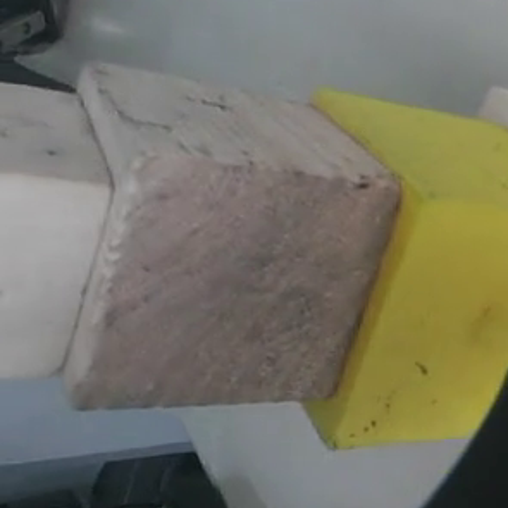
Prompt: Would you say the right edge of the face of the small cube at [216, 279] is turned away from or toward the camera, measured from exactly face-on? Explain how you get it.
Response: Normal (right, down, forward): x=0.30, y=0.44, z=-0.84
Result: away

